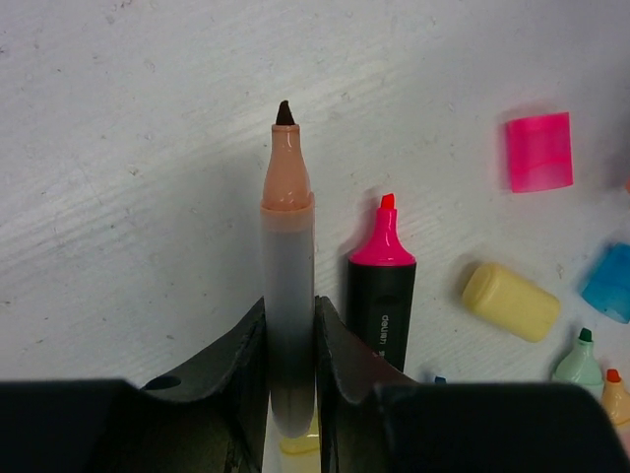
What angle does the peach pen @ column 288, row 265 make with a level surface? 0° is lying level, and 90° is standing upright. 10°
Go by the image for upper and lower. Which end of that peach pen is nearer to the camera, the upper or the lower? upper
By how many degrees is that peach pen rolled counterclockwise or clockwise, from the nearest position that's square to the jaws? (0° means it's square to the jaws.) 0°
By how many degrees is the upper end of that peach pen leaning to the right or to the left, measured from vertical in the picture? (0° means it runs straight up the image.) left by 1°
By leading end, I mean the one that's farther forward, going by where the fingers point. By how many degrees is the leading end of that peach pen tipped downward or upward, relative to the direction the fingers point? up by 61°
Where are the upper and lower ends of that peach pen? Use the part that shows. column 284, row 101 and column 292, row 437
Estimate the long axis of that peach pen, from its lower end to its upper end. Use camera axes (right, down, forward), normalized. [0.00, -0.95, -0.33]
